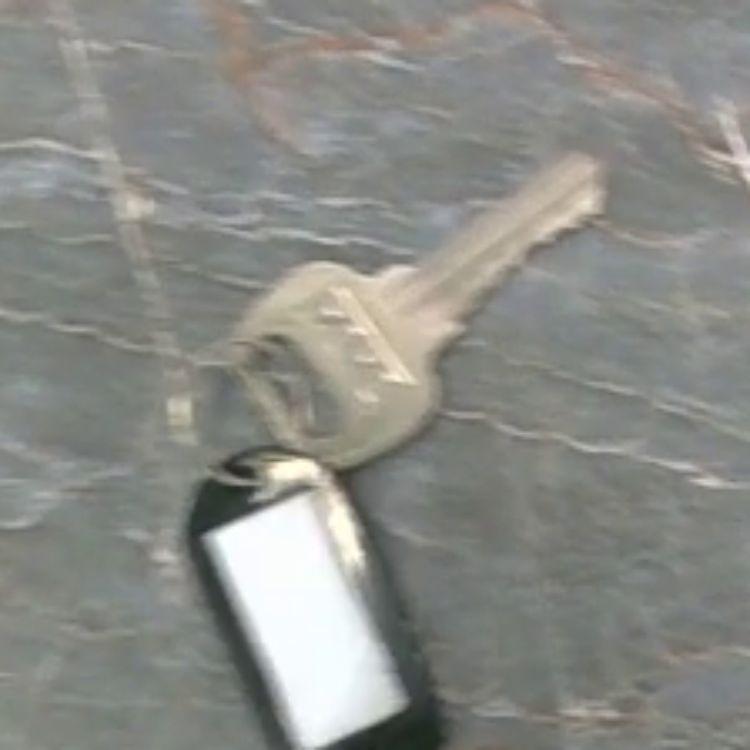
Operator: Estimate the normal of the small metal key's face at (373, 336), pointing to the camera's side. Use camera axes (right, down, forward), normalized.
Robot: [0.05, -0.34, -0.94]
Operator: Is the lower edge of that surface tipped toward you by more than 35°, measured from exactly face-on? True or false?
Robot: false
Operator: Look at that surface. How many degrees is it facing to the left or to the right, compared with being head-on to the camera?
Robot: 3° right
